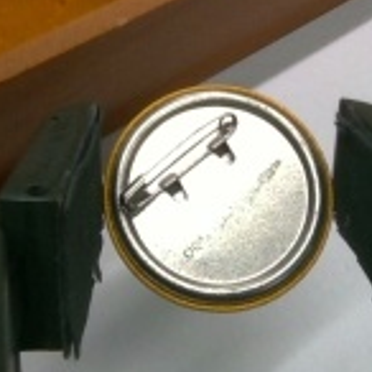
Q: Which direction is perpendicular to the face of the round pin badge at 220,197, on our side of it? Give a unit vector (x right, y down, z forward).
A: x=0.04, y=-0.14, z=-0.99
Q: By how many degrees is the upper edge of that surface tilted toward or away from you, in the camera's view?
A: 7° away.
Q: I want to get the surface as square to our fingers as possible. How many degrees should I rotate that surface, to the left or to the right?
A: 0°.
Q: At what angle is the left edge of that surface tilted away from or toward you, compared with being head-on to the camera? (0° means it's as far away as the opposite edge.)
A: 6° toward.
